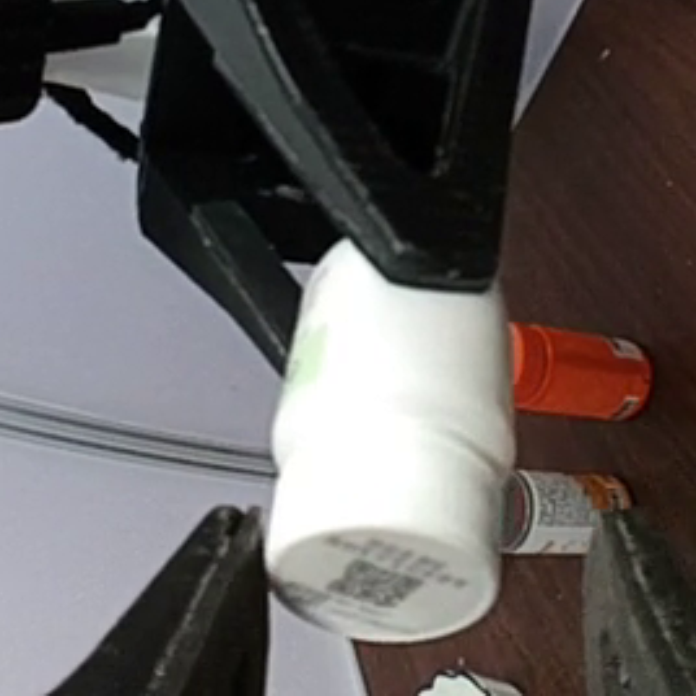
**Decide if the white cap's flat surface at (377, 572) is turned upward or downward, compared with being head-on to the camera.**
Downward

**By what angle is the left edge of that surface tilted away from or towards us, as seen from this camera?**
Away from us by 6 deg

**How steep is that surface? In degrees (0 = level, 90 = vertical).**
73 deg

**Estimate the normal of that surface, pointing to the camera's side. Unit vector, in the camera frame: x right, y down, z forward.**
[-0.10, 0.65, -0.76]

